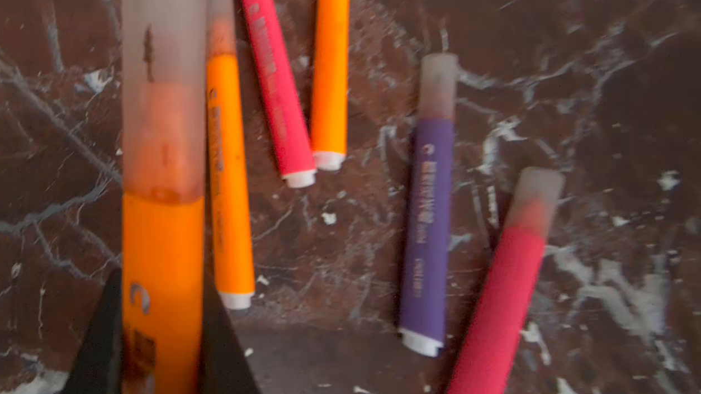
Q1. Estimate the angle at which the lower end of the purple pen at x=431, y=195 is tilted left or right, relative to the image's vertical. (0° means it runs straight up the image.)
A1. 3° left.

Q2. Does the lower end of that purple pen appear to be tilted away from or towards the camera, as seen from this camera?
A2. Towards.

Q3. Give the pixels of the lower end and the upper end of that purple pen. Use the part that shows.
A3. x=422, y=354 and x=438, y=53

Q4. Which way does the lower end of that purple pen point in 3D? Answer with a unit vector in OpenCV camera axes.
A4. x=-0.18, y=0.95, z=-0.25

